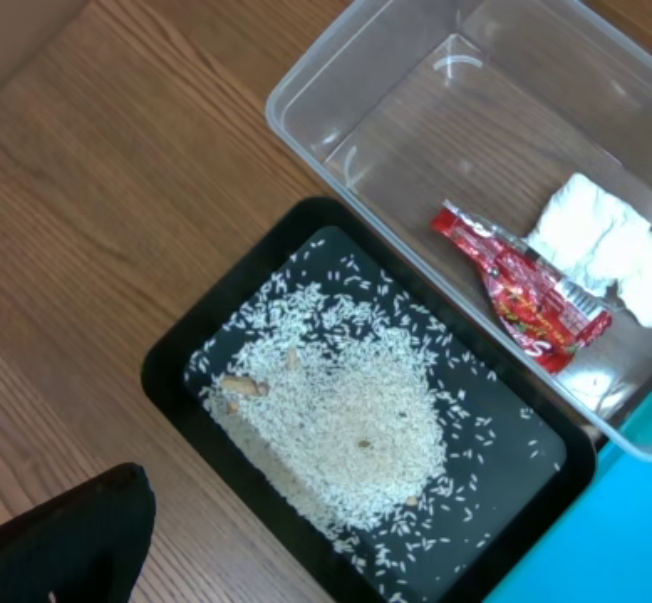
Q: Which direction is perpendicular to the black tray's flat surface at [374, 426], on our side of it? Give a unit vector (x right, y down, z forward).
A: [-0.22, -0.15, -0.96]
